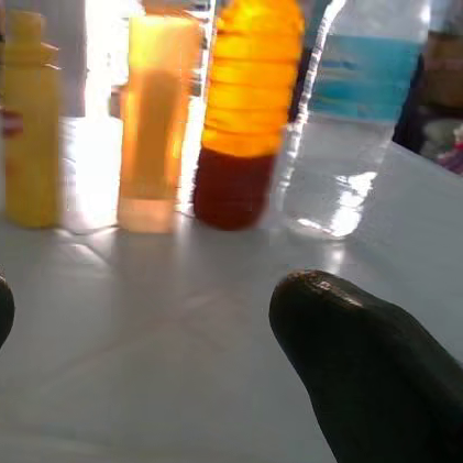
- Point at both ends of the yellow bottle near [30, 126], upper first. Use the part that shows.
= [27, 12] and [33, 227]
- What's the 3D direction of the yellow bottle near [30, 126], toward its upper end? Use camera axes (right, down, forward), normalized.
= [0.15, -0.92, -0.35]
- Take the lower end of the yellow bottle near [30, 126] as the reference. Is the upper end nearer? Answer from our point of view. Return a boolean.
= true
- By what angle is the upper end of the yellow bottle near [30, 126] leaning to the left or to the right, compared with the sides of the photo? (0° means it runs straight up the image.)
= left by 2 deg
